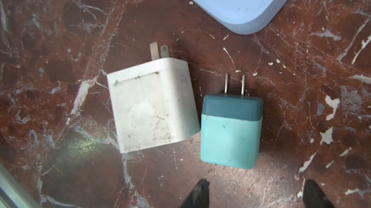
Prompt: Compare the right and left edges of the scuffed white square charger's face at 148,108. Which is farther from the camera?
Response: The left edge

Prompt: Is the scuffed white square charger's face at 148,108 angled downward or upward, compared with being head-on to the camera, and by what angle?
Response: Downward by 7°

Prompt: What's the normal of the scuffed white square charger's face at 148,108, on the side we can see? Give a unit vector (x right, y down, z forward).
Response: (-0.49, 0.08, -0.87)

